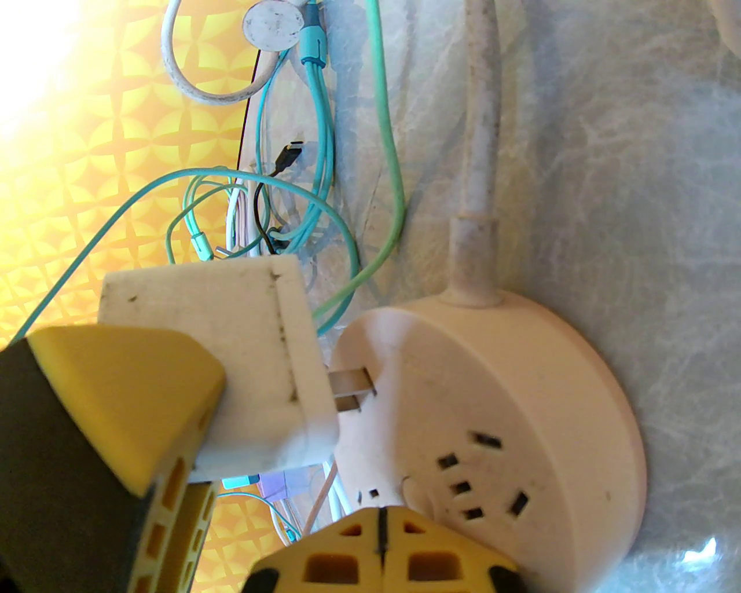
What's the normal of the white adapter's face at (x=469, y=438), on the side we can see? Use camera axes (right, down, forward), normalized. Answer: [-0.85, 0.14, -0.52]
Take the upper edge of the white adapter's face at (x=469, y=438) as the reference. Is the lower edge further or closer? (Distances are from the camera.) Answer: Further.
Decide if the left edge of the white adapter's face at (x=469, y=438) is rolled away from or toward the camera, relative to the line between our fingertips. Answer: Away.
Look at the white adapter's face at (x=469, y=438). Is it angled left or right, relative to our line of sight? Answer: Left.
